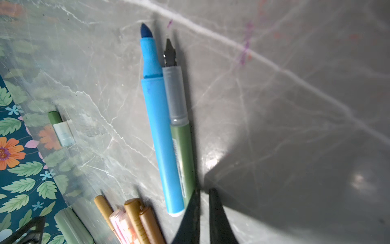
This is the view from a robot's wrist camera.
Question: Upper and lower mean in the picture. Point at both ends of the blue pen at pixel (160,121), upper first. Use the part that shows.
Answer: (144,23) and (176,216)

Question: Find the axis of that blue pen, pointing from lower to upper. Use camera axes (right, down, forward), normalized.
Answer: (-0.11, -0.96, -0.27)

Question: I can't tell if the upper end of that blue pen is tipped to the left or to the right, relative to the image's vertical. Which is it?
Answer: To the left.

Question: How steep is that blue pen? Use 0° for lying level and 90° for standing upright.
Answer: 2°.

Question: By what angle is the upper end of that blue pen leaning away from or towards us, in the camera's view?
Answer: 20° towards us.

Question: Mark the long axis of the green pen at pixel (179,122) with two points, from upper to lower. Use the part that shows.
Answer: (167,38) and (191,205)

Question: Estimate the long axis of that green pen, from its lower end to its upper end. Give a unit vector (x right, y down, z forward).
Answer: (-0.12, -0.95, -0.29)

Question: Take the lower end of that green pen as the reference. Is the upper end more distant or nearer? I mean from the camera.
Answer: Nearer.

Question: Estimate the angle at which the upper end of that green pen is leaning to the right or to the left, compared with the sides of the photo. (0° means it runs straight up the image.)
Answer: 8° to the left.

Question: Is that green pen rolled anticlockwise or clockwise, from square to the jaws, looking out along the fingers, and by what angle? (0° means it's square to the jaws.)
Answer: 6° anticlockwise.

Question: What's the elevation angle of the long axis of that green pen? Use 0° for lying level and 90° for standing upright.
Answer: 1°.

